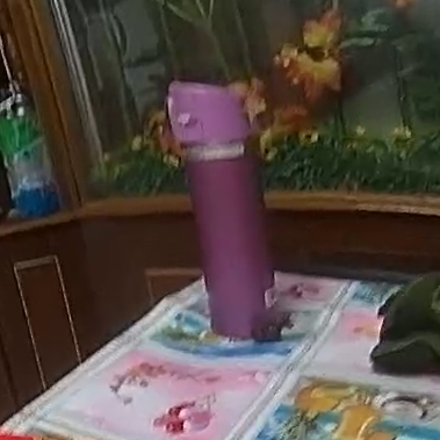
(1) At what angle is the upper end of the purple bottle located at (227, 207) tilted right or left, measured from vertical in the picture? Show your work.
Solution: Ends: upper (203, 79); lower (244, 338)
Result: left by 9°
